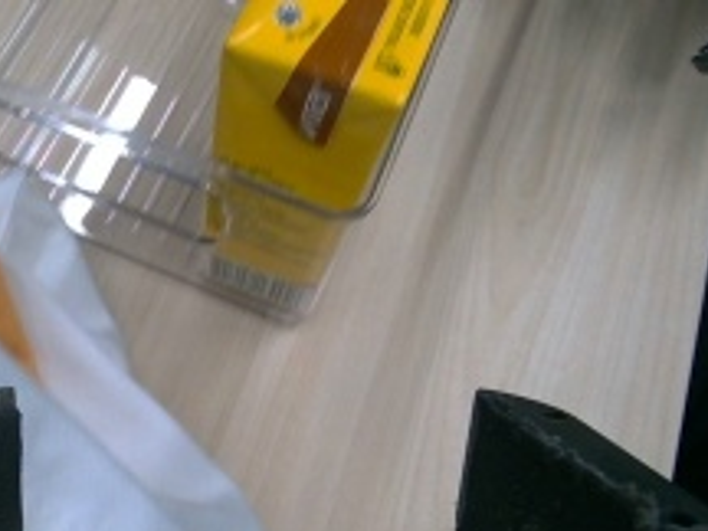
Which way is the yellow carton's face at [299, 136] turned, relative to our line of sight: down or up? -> down
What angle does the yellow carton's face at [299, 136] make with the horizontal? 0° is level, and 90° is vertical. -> 85 deg
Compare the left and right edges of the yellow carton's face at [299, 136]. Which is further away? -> the left edge
